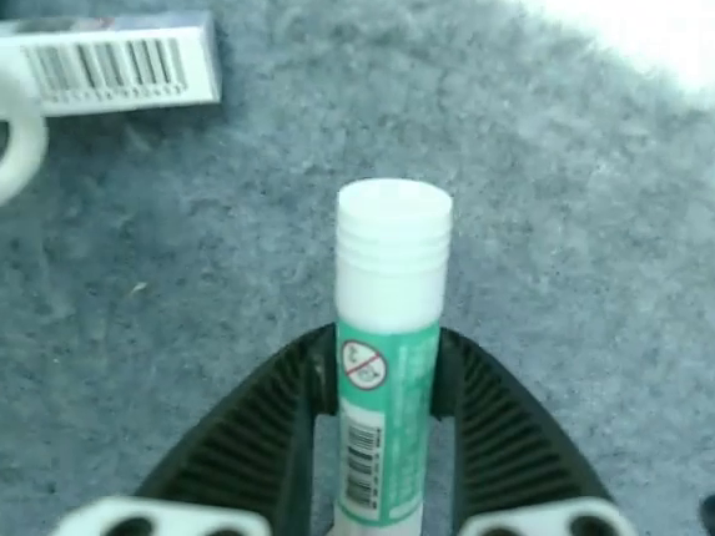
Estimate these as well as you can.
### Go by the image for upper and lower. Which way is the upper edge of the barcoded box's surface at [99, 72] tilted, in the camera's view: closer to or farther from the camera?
closer to the camera

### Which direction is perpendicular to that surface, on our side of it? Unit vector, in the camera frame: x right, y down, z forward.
(0.06, 0.58, -0.82)

